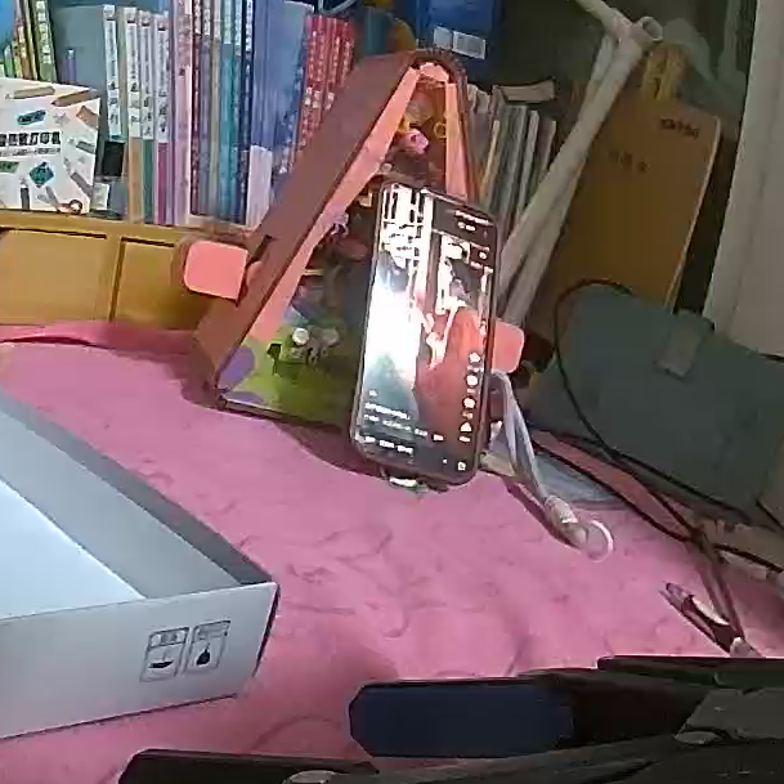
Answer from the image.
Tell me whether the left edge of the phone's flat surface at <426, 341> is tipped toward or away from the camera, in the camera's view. Toward.
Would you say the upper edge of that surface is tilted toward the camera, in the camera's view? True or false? False.
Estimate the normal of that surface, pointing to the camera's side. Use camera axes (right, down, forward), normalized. (0.40, -0.18, -0.90)
